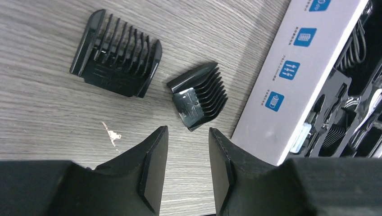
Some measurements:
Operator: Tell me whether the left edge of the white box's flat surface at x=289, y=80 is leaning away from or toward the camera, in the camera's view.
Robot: away from the camera
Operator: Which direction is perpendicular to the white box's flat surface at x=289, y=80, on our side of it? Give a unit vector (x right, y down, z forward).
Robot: x=-0.84, y=-0.17, z=-0.52
